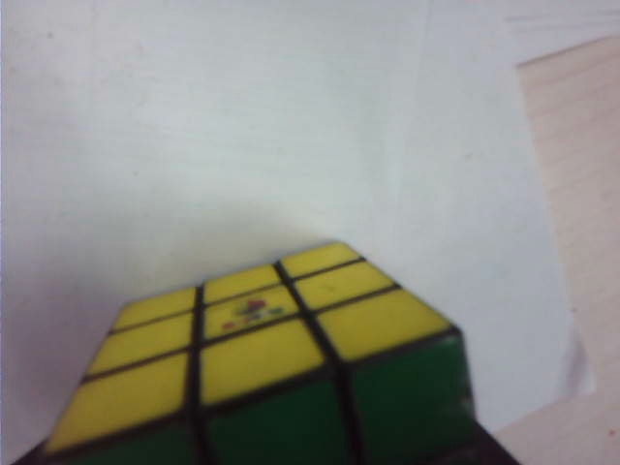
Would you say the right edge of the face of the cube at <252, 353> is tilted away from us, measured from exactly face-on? No.
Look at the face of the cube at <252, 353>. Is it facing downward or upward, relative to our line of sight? Upward.
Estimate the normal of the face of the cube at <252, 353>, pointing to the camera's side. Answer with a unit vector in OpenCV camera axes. (-0.22, -0.94, -0.28)
